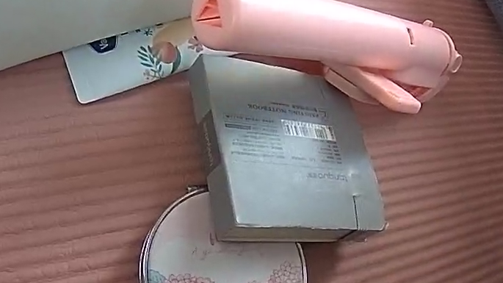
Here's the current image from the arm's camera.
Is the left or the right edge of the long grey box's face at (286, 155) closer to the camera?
Left
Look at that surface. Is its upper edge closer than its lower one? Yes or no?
No
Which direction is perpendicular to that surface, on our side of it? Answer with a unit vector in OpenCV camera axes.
[0.46, -0.50, -0.73]
